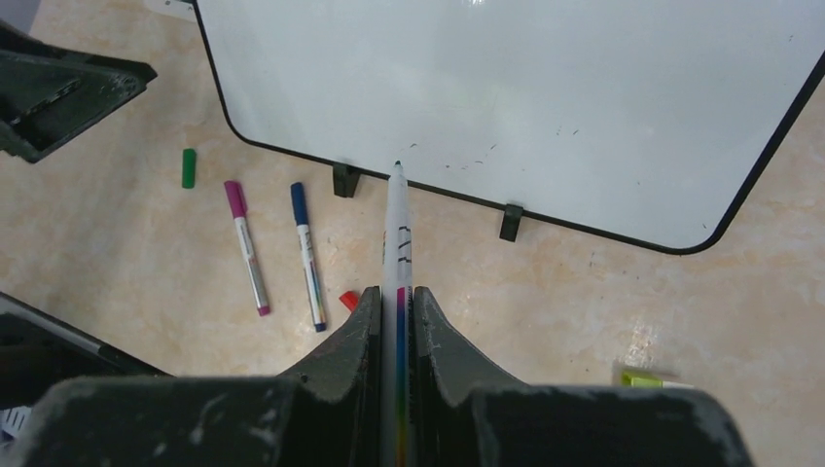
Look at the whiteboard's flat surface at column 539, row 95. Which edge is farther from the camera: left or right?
Left.
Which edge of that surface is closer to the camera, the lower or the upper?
Upper.
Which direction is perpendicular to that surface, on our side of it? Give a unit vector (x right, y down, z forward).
x=-0.42, y=0.57, z=-0.70
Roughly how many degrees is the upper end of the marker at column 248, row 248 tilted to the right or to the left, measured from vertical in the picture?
Left by 14 degrees.
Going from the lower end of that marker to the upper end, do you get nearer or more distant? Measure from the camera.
More distant.
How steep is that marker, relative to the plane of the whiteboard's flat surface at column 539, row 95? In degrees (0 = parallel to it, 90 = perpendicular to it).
33 degrees.
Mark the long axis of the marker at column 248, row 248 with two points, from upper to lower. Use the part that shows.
column 230, row 180 and column 265, row 315
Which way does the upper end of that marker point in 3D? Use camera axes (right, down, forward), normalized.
x=-0.33, y=-0.92, z=0.23
